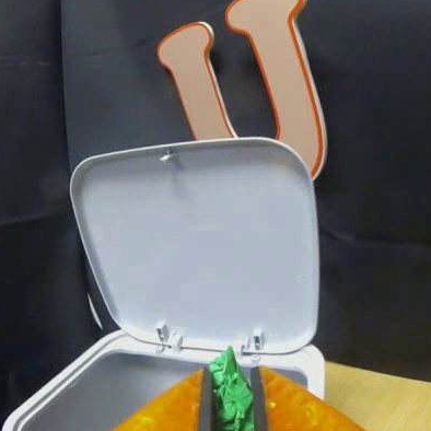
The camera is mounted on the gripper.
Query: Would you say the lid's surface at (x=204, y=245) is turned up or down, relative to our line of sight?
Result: Down
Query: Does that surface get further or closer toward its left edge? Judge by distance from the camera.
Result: Further
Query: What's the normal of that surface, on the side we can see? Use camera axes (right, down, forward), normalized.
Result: [-0.26, 0.39, -0.88]
